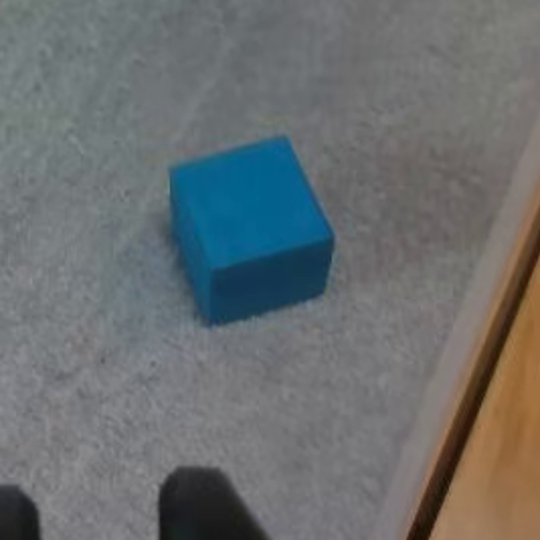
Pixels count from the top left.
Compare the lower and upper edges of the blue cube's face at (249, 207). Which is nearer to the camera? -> Lower
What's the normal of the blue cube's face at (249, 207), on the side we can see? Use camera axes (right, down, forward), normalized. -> x=0.00, y=-0.47, z=-0.88
